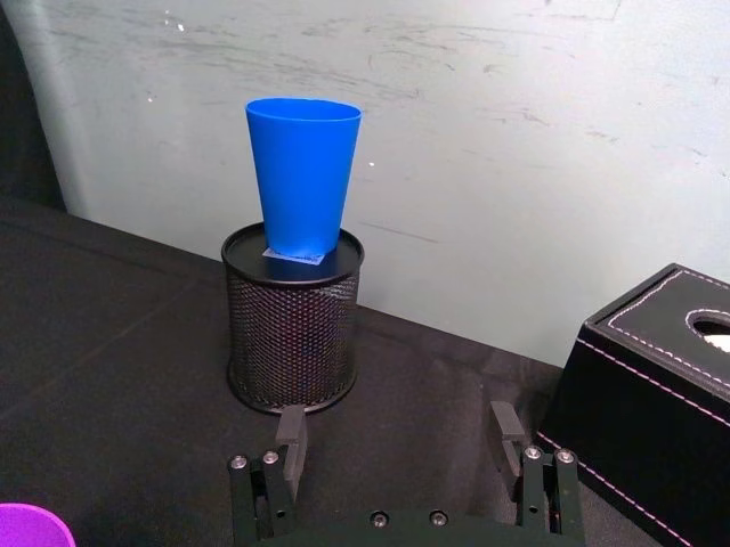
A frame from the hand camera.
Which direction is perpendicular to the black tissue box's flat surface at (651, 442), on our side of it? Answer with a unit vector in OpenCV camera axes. [-0.77, 0.28, -0.58]
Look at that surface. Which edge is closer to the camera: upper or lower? The upper edge
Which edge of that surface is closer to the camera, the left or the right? The right edge
